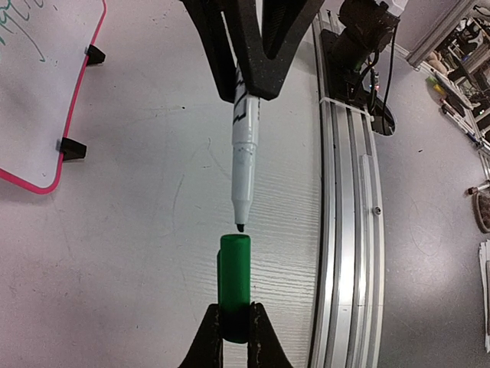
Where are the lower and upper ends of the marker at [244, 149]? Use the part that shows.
[240, 231] and [248, 66]
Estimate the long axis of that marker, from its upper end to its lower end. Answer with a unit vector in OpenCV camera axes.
(-0.05, 1.00, -0.03)
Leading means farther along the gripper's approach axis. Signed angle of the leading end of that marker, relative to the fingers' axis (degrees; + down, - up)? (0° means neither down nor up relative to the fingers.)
-62
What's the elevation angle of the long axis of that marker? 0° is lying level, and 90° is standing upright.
22°
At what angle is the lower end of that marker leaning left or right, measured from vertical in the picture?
3° left
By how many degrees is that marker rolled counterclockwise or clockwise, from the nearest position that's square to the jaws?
3° clockwise
